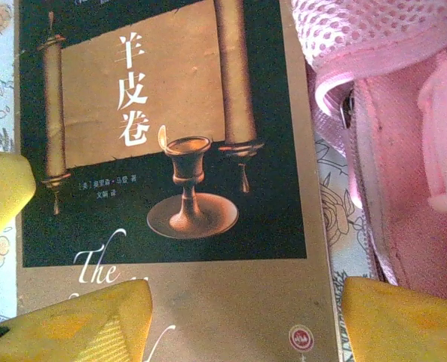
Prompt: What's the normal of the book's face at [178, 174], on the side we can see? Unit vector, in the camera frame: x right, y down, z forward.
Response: (-0.38, -0.07, -0.92)

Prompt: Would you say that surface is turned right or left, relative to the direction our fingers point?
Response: Left

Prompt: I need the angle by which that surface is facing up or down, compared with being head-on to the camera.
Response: Up by 6°

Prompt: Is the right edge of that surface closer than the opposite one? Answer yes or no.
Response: Yes

